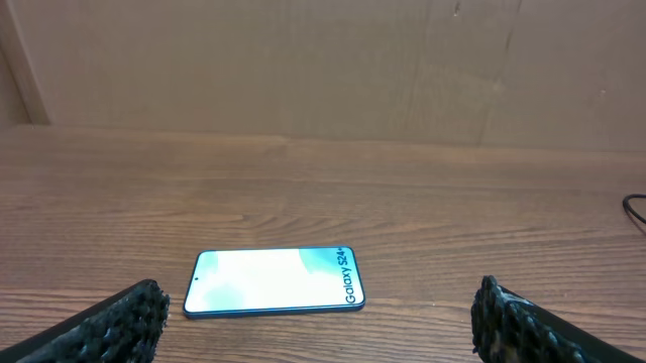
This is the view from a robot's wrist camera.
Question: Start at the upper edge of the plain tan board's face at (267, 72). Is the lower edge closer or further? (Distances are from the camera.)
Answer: further

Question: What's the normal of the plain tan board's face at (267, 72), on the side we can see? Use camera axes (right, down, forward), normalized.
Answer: [0.01, 0.48, -0.88]

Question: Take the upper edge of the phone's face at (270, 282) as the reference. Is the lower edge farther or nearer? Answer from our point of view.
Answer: nearer

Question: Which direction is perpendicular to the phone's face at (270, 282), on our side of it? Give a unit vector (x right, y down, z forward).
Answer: [0.04, -0.85, -0.52]

